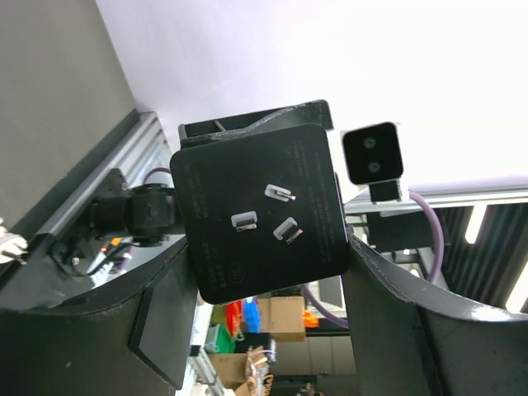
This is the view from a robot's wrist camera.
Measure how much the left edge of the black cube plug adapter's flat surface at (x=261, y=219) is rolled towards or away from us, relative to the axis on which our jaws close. towards us by 3 deg
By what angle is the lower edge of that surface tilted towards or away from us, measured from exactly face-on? away from us by 8 deg
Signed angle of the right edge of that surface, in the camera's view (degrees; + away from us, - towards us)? 1
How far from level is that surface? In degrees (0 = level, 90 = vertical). 81 deg
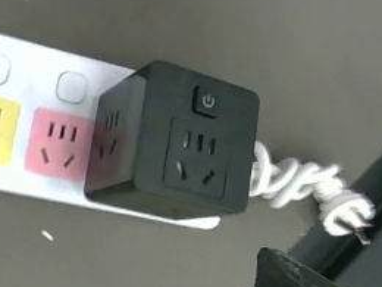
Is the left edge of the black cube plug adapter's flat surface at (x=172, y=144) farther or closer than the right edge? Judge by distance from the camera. closer
